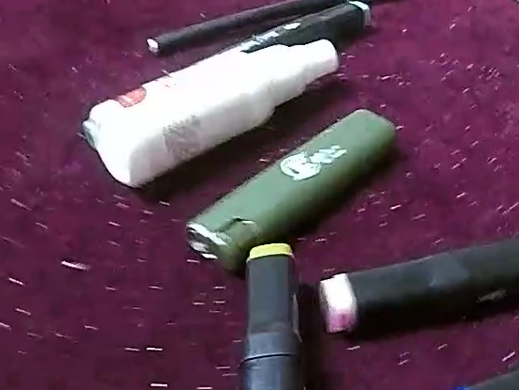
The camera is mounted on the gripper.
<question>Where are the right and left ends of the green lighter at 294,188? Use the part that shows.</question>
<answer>393,124 and 196,254</answer>
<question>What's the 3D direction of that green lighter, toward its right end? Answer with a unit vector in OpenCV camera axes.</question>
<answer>[0.74, -0.49, 0.46]</answer>
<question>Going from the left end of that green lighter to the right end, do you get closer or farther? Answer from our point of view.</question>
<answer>farther</answer>
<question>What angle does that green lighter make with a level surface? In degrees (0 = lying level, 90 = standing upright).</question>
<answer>0 degrees</answer>
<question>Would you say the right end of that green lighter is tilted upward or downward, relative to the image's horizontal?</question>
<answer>up</answer>
